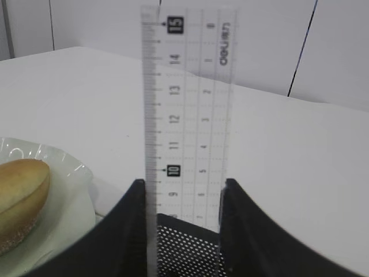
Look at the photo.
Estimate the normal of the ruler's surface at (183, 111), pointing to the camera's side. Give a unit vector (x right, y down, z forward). x=0.00, y=0.38, z=-0.93
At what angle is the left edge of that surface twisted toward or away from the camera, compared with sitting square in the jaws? Away from the camera by 2°.
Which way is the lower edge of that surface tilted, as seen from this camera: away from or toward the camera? Away from the camera.
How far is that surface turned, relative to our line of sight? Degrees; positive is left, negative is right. 1
